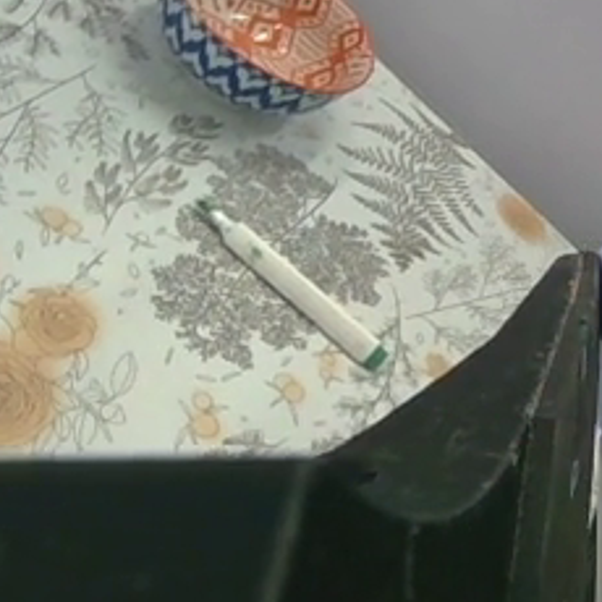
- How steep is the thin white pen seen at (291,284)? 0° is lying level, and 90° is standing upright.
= 1°
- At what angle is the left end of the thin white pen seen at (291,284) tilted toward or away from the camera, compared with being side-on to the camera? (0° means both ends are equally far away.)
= Away by 2°
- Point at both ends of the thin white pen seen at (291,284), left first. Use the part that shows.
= (198,202) and (382,363)
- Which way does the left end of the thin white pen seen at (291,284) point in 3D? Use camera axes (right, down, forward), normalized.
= [-0.74, -0.67, 0.02]
